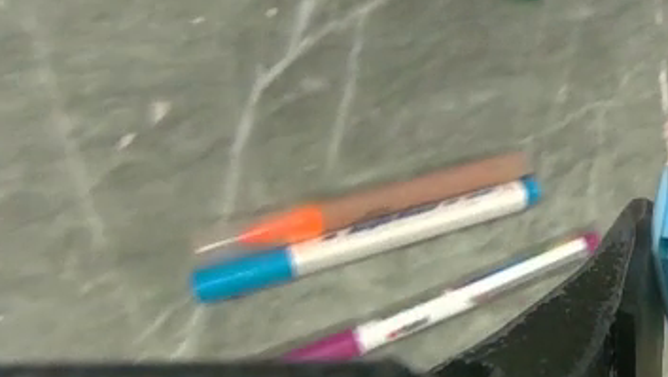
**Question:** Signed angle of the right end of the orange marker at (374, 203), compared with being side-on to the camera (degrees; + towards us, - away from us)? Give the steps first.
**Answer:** Ends: right (528, 162); left (195, 250)
Axis, left to right (right, down, forward): x=0.96, y=-0.25, z=0.10
Result: -8

